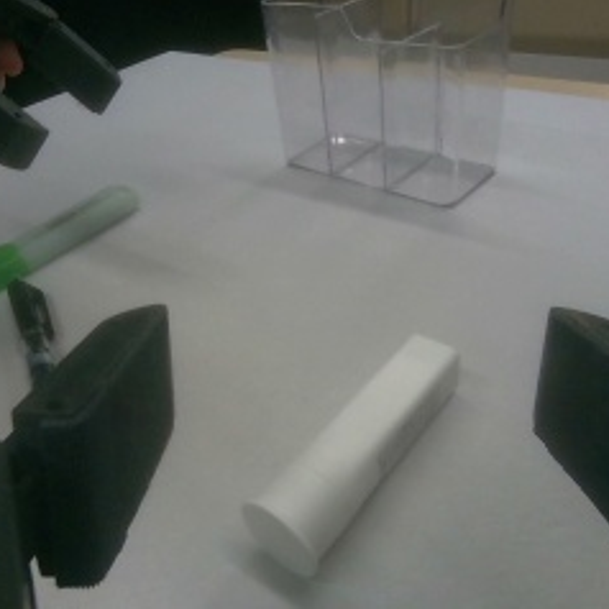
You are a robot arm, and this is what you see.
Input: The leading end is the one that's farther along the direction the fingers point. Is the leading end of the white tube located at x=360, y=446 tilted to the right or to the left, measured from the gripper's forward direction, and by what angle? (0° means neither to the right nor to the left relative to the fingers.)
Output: 41 degrees right
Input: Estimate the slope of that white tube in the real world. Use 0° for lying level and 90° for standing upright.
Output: 3 degrees
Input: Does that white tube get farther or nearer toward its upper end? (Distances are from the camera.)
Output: farther
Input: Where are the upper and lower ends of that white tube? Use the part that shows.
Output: x=446, y=345 and x=269, y=553
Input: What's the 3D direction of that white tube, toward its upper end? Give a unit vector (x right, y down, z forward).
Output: [0.62, -0.50, 0.60]
